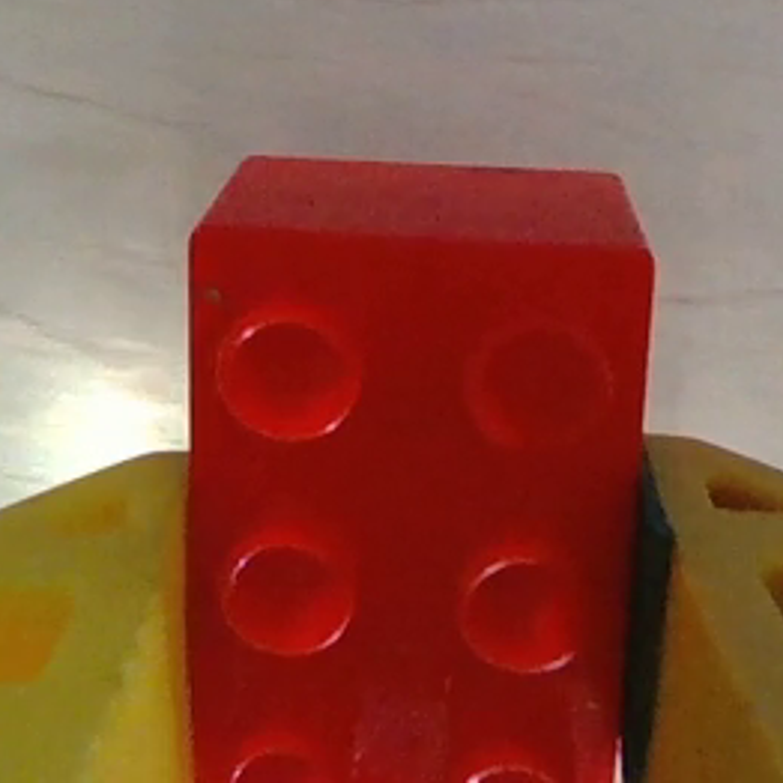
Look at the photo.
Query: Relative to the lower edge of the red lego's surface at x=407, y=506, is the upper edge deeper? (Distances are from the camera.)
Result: Nope.
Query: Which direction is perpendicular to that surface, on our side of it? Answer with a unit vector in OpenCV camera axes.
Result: (-0.01, 0.35, -0.94)
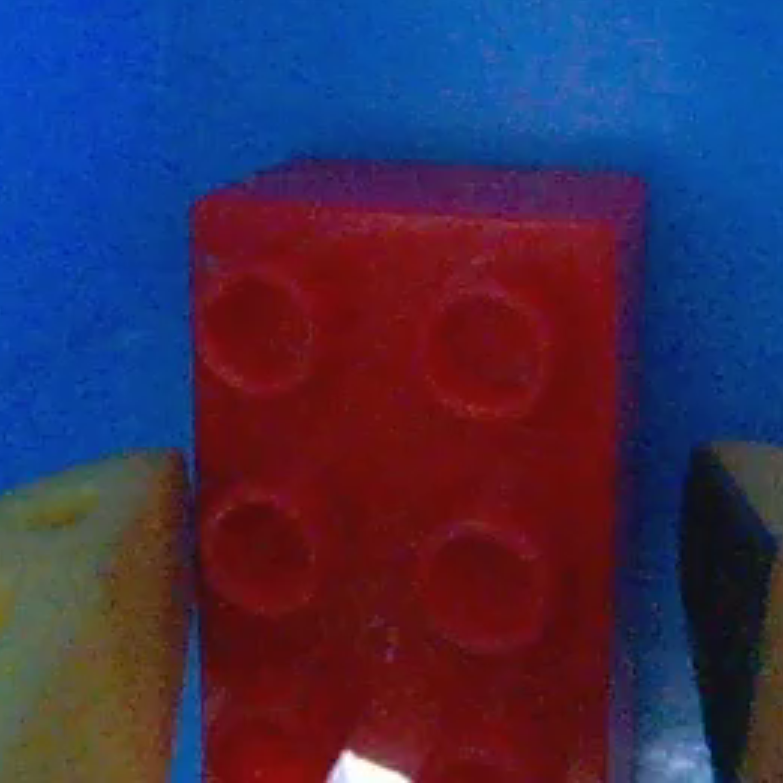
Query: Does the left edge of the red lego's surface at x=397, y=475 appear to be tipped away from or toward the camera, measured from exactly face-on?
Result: Away.
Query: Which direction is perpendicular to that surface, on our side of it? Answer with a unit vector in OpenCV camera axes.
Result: (-0.26, 0.32, -0.91)
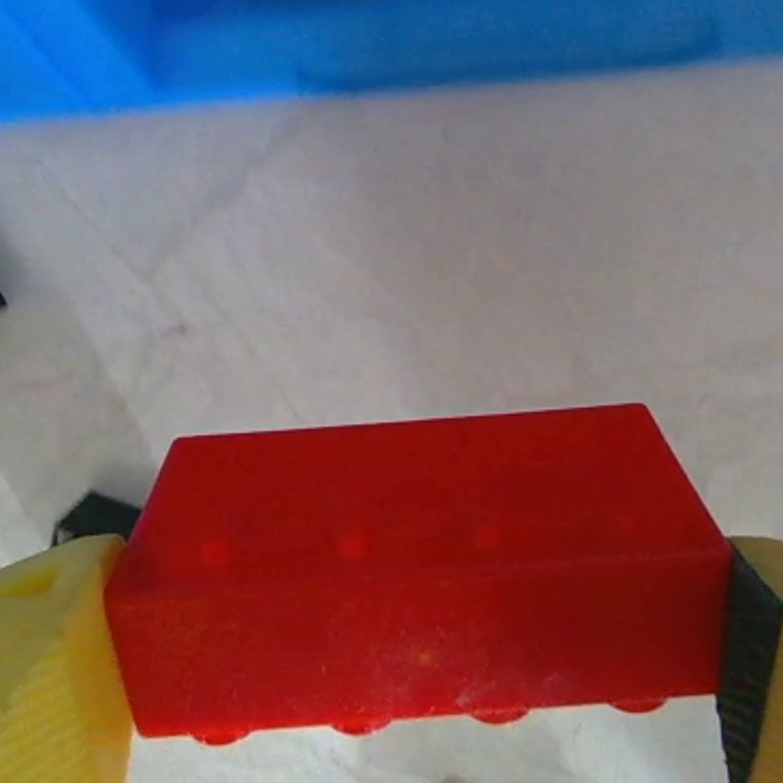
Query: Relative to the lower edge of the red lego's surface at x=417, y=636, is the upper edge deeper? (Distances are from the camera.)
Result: Nope.
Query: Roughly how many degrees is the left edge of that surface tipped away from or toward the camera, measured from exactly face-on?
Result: Toward by 4°.
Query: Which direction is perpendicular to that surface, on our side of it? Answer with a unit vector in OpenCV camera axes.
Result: (0.02, 0.38, -0.93)
